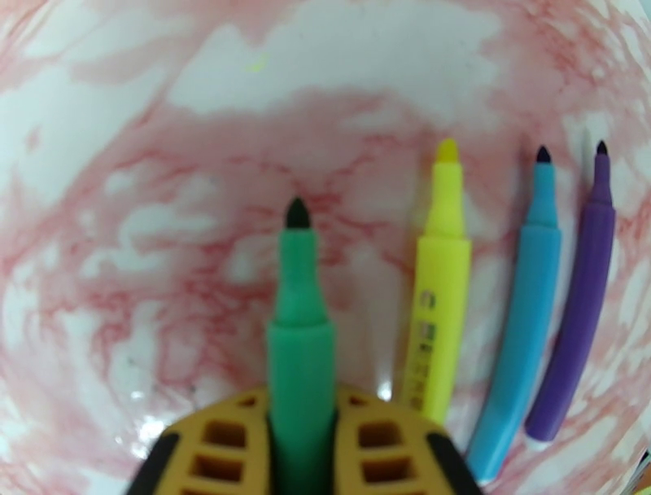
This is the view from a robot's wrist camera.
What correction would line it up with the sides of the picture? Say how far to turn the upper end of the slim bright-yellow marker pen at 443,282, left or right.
Turn it 5° left

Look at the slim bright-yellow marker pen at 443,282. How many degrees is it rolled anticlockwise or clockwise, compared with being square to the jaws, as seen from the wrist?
4° clockwise

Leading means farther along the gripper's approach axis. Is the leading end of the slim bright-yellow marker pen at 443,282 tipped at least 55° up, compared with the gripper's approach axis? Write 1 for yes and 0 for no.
1

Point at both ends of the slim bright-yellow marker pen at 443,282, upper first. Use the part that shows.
447,138 and 421,422

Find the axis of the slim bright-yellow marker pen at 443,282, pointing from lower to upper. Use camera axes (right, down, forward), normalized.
x=0.05, y=-1.00, z=-0.05

